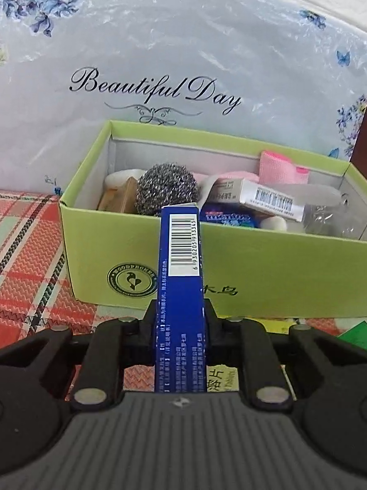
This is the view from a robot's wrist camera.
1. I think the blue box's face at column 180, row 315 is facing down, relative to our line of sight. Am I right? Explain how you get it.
Normal (right, down, forward): [-0.02, -0.62, -0.79]
Result: no
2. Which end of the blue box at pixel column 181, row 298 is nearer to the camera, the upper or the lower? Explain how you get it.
Ends: upper column 182, row 204; lower column 179, row 392
Axis, lower to upper (right, down, forward): [0.01, -0.79, 0.62]
Result: lower
